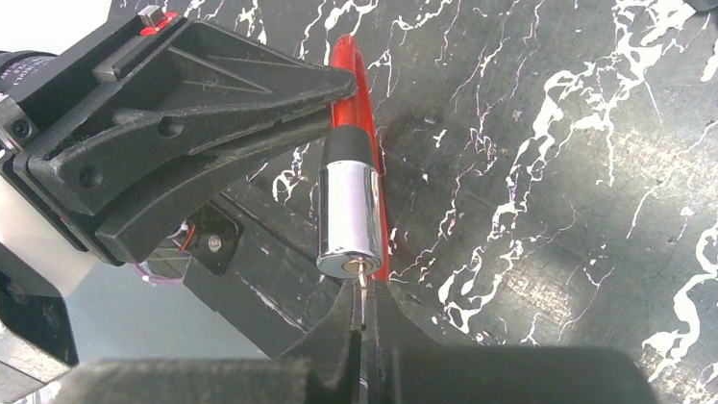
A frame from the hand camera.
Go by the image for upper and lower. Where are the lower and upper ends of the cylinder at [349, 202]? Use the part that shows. [350, 277] and [348, 125]
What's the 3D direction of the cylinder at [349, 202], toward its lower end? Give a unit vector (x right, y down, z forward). (0.02, 0.89, -0.46)
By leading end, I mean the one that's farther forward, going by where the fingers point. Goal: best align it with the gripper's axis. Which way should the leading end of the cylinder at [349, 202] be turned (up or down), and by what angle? turn it down by 17 degrees
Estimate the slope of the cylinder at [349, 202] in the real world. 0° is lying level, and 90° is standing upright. 23 degrees
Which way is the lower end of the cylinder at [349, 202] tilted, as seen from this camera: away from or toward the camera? toward the camera
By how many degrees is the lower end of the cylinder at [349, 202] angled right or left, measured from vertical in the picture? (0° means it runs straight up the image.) 0 degrees
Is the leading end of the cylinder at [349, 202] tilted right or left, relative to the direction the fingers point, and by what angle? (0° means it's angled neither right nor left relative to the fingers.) left by 1 degree
